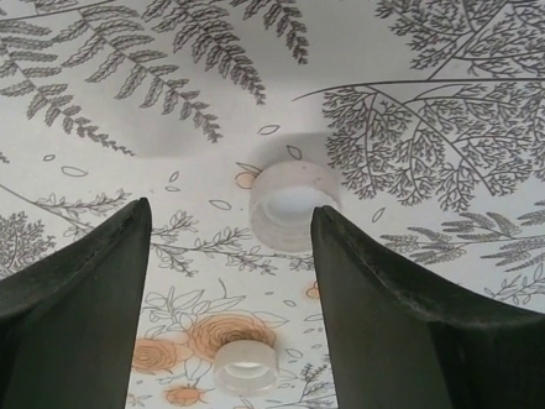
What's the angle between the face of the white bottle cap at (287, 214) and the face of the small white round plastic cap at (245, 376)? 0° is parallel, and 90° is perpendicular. 16°.
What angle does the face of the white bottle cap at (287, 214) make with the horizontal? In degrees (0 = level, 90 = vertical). 5°.
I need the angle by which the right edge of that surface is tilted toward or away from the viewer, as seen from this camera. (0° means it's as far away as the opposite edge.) Away by 6°.
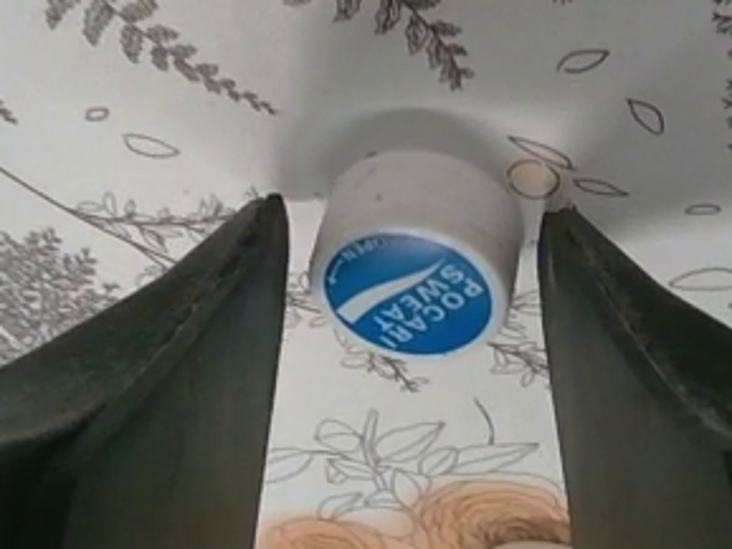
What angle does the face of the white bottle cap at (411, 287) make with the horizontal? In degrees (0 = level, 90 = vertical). 4°.
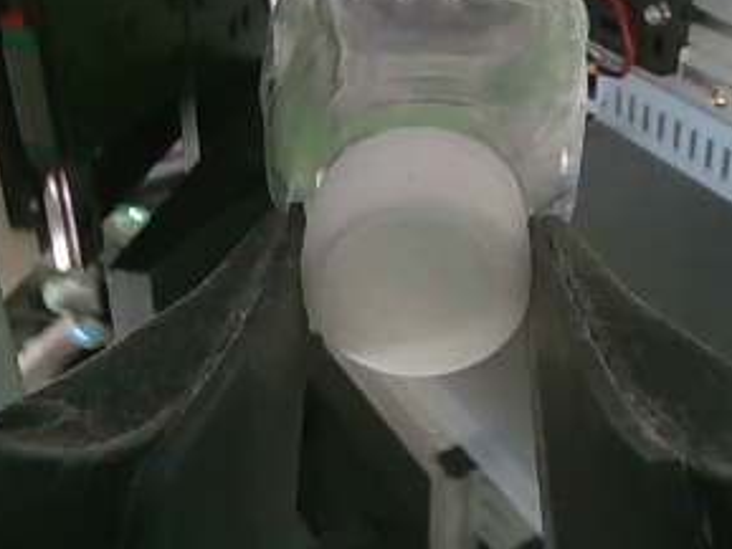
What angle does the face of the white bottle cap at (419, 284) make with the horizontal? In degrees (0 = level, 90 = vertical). 59°.
